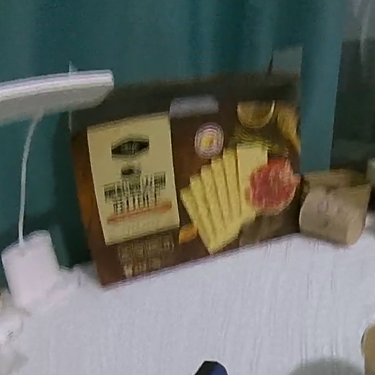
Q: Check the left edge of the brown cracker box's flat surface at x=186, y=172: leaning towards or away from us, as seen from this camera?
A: towards us
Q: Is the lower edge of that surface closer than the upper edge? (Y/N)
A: N
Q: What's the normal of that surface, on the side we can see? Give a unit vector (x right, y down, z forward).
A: (0.23, 0.22, -0.95)
